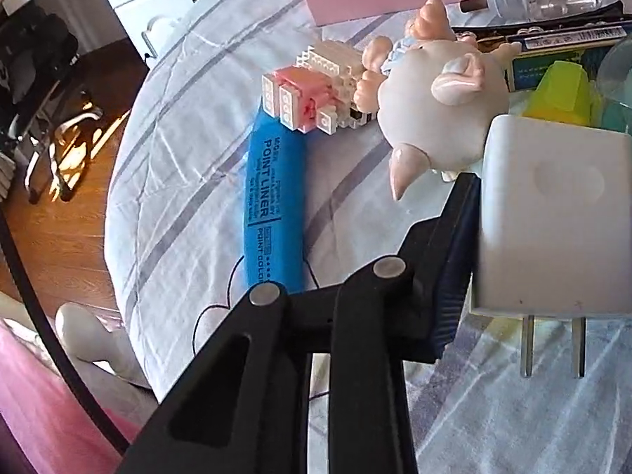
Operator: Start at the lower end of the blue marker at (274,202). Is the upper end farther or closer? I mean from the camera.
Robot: farther
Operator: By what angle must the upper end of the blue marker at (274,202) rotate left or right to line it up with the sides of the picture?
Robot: turn it 3° left
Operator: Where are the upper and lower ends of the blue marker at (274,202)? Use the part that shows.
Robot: (281,114) and (273,291)
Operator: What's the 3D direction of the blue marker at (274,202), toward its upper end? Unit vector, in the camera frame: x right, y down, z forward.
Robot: (0.00, -0.91, 0.42)
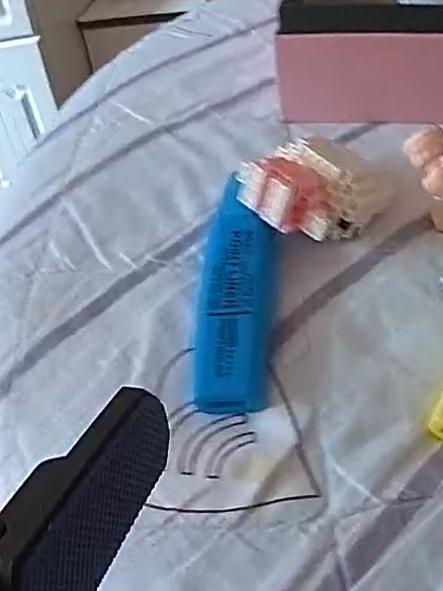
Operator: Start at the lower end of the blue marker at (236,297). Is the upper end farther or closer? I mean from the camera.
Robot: farther
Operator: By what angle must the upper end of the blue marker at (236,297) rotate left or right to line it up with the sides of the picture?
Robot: turn it 4° left
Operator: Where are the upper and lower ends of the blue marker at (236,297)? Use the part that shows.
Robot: (246,178) and (230,415)
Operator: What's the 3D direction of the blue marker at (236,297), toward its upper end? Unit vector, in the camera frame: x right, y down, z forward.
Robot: (0.07, -0.78, 0.62)
